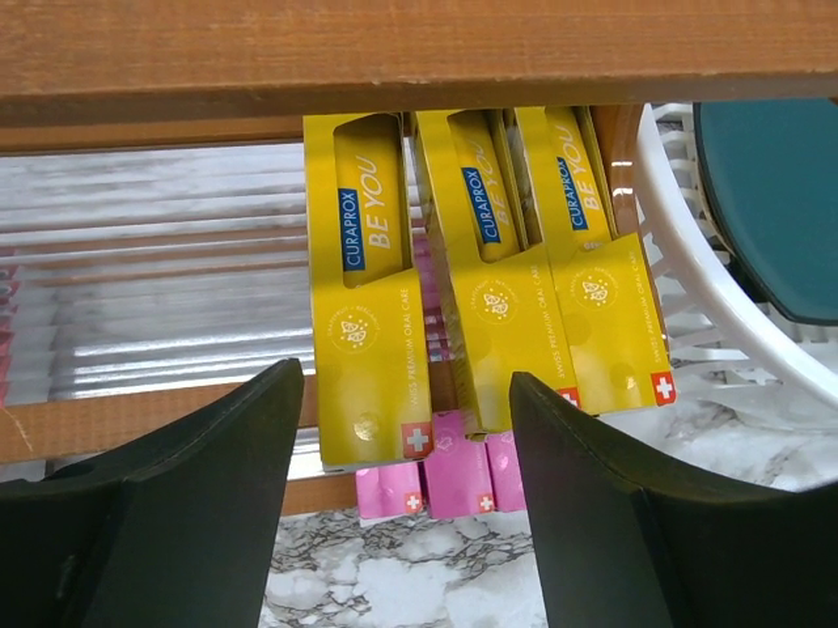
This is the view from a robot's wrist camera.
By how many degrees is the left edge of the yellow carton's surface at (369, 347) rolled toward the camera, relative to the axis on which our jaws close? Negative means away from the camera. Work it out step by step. Normal (right, down, forward): (0.09, -0.27, -0.96)
Line between the fingertips: (1.00, 0.00, -0.01)
Result: 6
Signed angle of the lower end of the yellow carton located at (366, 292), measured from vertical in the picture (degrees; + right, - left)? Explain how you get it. Ends: lower (380, 464); upper (352, 114)
Result: 5
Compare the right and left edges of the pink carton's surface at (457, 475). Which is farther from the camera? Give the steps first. Normal (right, down, forward): (0.09, -0.29, -0.95)
Result: right
